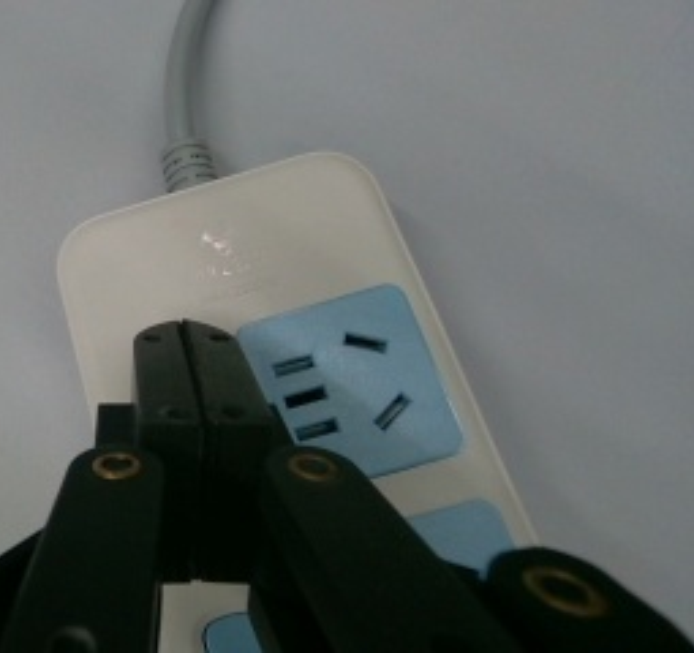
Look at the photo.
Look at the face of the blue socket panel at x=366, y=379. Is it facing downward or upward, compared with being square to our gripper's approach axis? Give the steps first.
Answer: Normal (right, down, forward): (0.22, -0.28, -0.93)
Fingers: (-0.35, -0.31, 0.89)
Result: Up
